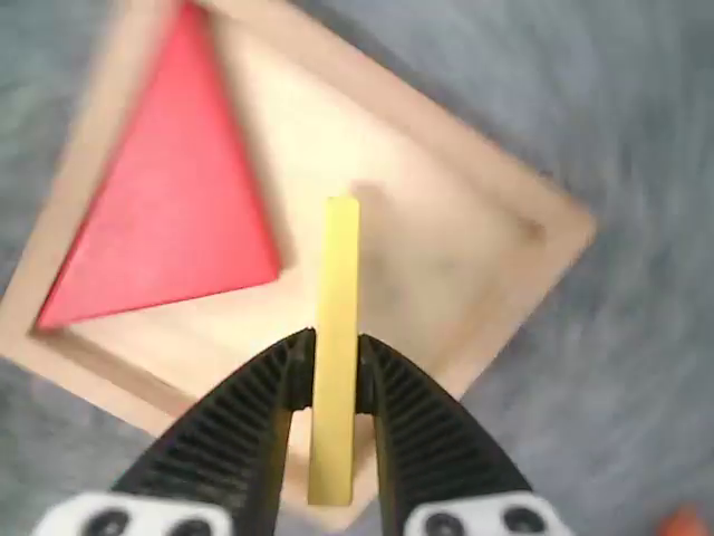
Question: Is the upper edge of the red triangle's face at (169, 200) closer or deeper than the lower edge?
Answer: closer

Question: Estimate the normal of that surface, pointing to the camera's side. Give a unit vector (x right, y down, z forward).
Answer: (-0.03, 0.33, -0.94)

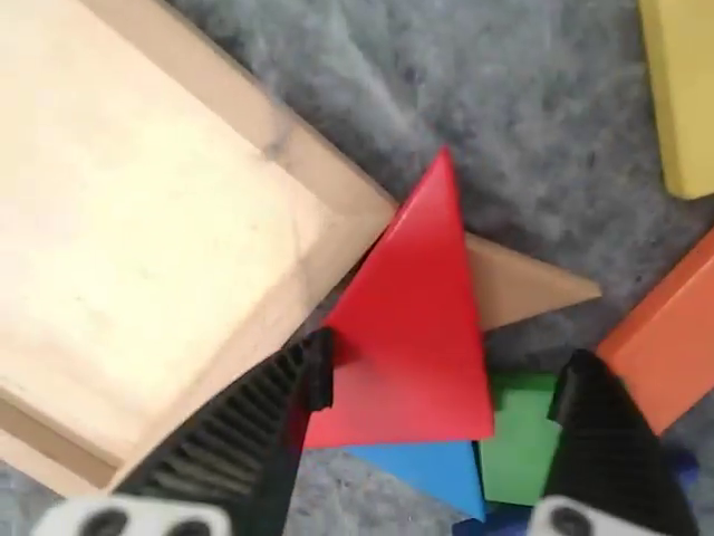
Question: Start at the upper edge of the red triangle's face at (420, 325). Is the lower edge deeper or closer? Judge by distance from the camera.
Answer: deeper

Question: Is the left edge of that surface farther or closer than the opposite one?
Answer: farther

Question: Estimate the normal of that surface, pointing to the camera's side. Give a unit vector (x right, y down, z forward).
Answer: (-0.23, 0.43, -0.87)

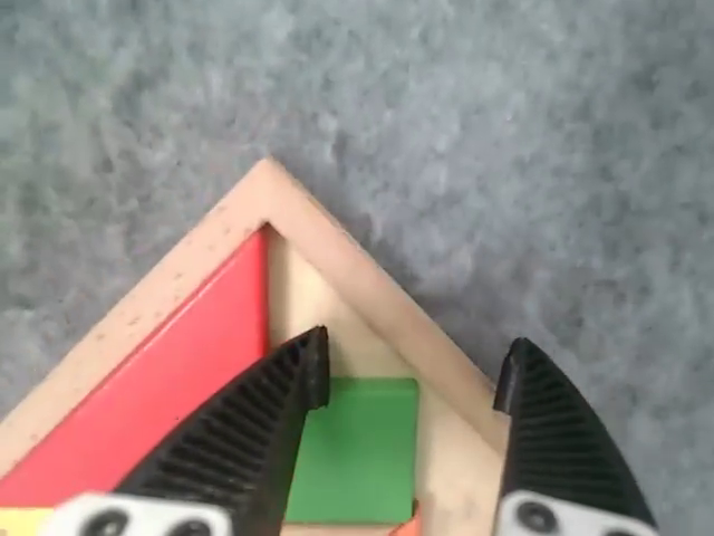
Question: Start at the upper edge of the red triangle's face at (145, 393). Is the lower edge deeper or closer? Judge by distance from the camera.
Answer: deeper

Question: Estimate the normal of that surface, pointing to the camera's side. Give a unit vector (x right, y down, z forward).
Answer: (-0.02, 0.20, -0.98)

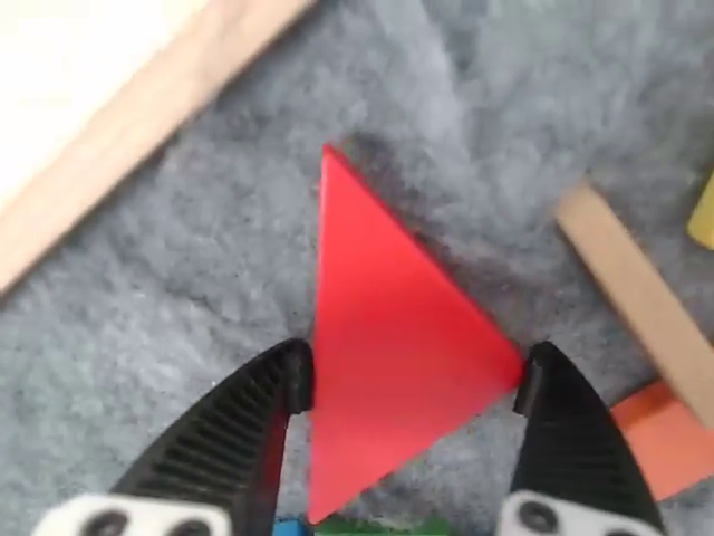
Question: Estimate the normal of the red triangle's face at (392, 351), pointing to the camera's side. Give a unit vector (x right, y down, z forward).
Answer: (-0.04, 0.44, -0.90)

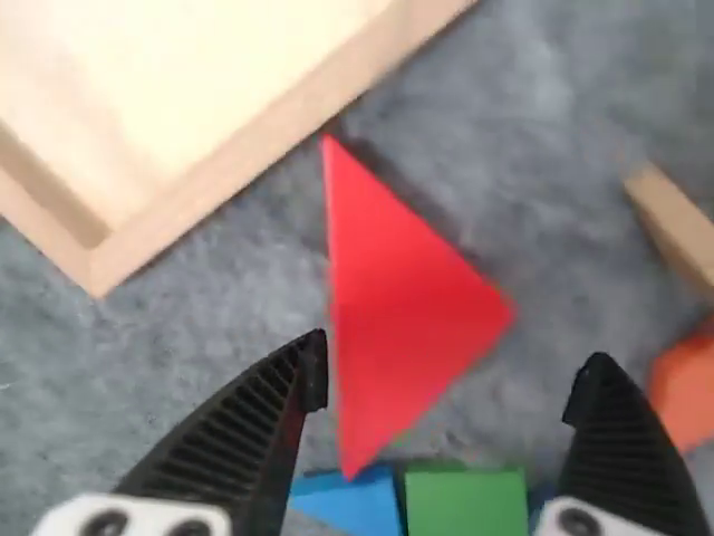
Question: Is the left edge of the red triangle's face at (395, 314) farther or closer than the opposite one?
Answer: closer

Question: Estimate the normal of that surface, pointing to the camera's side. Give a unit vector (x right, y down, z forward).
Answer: (0.11, 0.35, -0.93)

